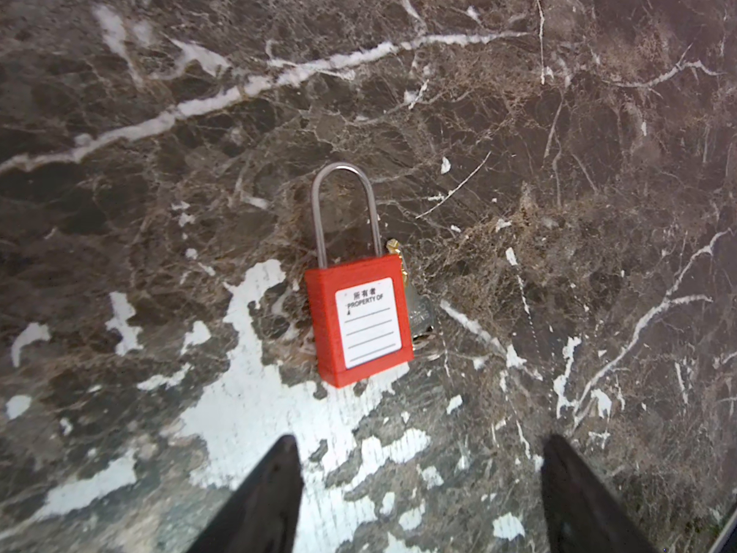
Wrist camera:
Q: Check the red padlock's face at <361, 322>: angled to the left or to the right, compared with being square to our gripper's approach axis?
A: right
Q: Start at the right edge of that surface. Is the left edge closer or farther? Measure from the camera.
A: closer
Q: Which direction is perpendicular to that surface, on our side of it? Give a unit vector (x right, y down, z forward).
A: (0.45, 0.02, -0.89)
